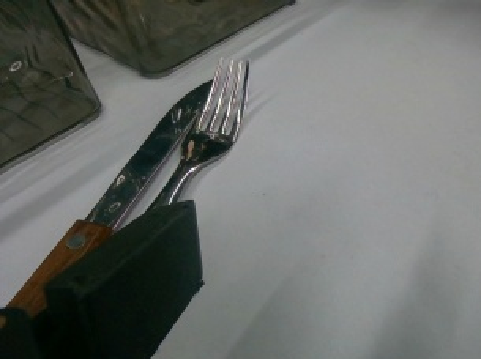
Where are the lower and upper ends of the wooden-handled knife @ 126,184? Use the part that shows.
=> 20,312 and 210,82
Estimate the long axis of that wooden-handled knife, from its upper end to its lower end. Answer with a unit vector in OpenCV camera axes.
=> (-0.34, 0.69, -0.64)
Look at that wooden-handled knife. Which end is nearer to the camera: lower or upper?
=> The lower end.
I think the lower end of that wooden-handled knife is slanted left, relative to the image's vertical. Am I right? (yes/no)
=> Yes.
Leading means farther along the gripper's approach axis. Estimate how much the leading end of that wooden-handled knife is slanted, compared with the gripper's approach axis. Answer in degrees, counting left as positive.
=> -10
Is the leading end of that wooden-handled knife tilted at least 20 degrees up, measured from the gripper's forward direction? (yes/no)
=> Yes.
